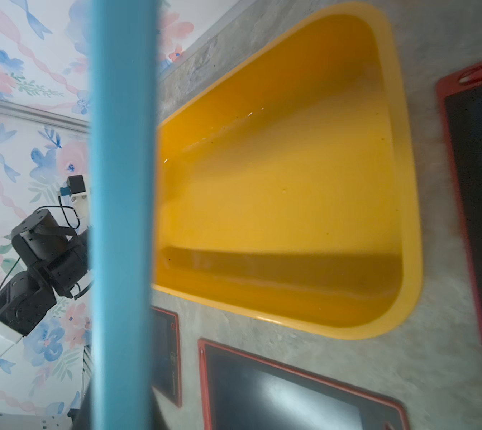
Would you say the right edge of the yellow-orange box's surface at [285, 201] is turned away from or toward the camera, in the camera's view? Toward
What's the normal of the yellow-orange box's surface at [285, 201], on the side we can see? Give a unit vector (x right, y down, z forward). [-0.61, -0.05, -0.79]
